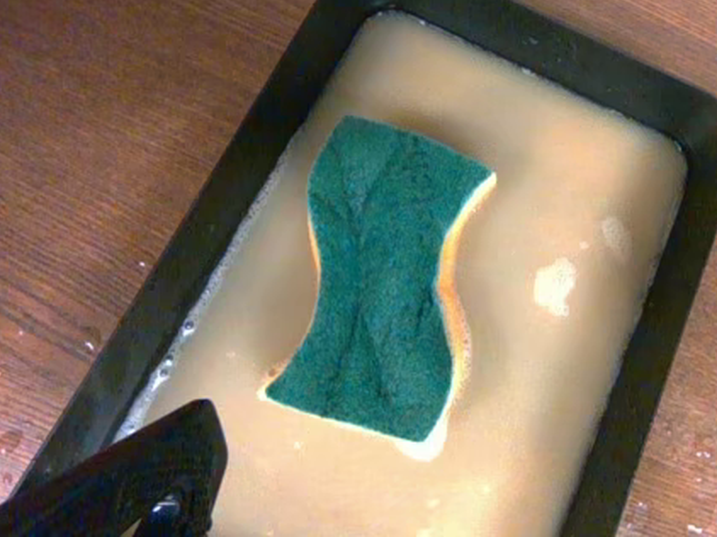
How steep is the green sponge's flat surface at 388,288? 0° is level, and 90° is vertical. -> 1 deg
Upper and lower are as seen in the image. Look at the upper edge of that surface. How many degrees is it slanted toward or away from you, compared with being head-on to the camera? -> away by 8 deg
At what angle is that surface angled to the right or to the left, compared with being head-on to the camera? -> left by 3 deg
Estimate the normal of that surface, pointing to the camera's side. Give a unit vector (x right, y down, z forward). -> (-0.10, -0.17, -0.98)
